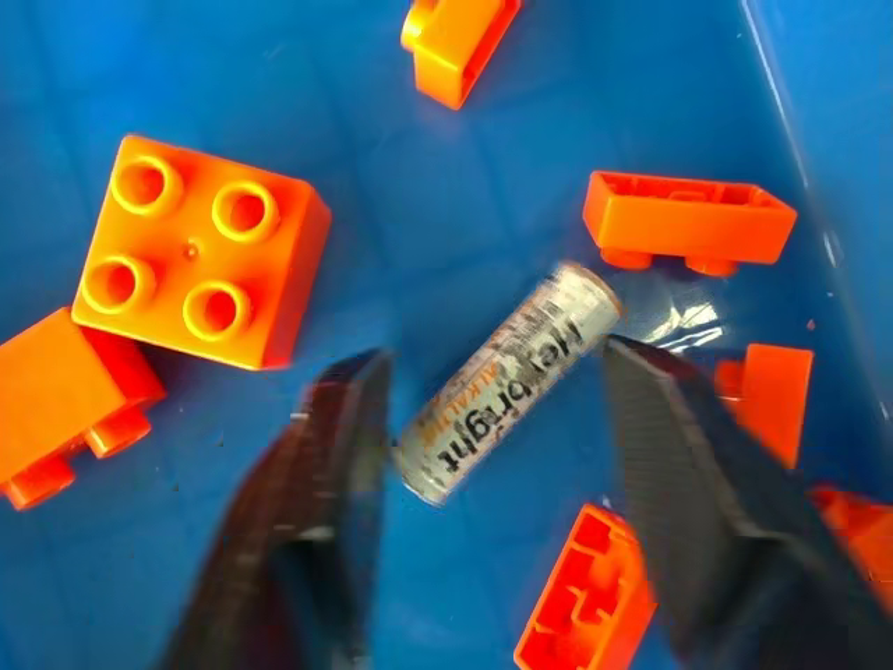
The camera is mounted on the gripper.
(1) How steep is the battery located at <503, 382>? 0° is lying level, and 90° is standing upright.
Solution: 6 degrees
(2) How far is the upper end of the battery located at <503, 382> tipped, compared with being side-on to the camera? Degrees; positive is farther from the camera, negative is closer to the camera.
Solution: -4
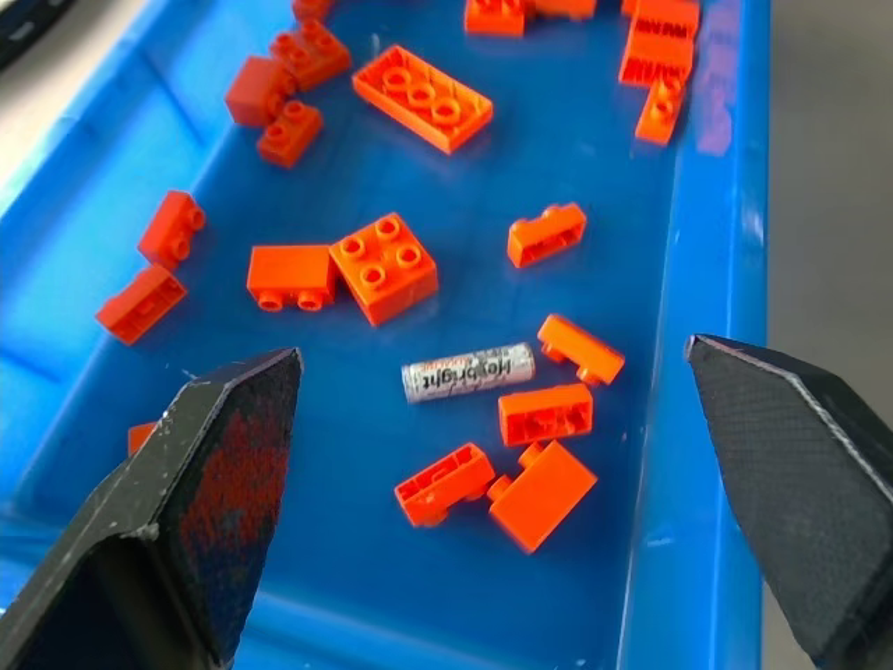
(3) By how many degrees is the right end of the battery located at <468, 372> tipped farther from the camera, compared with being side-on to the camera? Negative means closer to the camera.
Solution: 3
